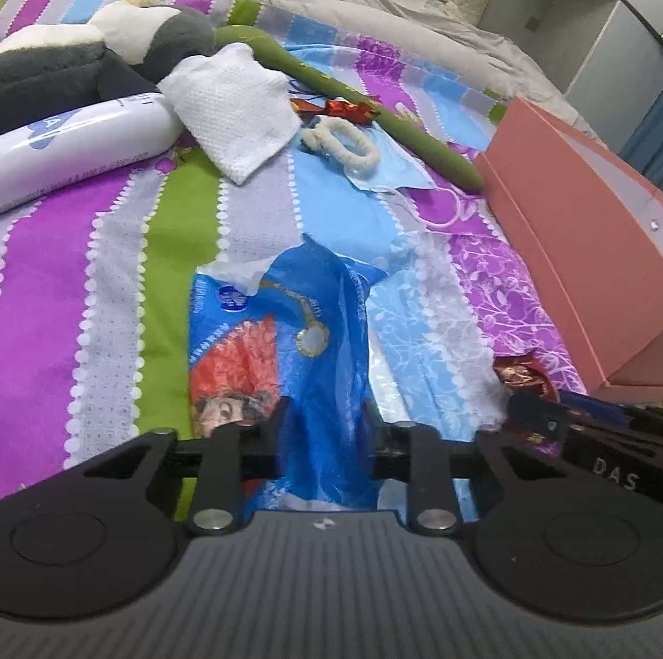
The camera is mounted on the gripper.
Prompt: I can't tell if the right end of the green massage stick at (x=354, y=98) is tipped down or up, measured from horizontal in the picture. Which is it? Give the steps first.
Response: Ends: right (x=480, y=191); left (x=216, y=27)
Result: Down

